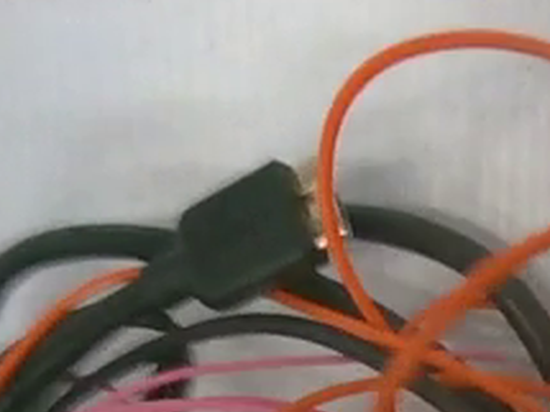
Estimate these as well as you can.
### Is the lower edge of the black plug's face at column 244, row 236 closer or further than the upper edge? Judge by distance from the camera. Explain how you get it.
Normal (right, down, forward): [-0.47, -0.21, -0.86]
Result: Closer.

